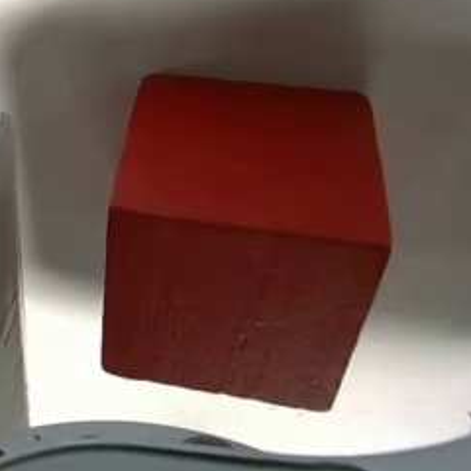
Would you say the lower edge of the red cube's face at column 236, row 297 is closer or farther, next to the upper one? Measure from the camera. Farther.
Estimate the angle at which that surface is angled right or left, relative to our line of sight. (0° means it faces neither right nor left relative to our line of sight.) Left by 3 degrees.
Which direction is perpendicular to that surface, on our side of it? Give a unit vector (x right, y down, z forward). [-0.04, 0.63, -0.78]
